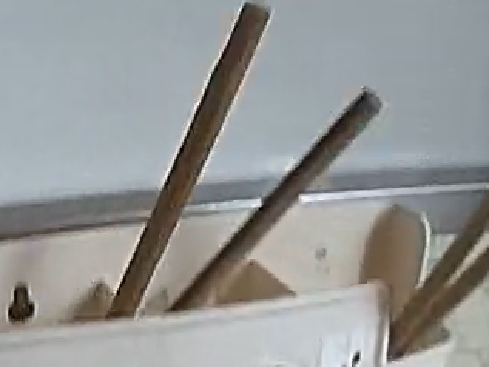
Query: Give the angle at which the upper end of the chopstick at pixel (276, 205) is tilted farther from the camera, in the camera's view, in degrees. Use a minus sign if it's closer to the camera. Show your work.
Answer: Ends: upper (376, 94); lower (176, 316)
Axis, lower to upper (right, down, forward): [0.62, -0.72, -0.32]
Result: -19
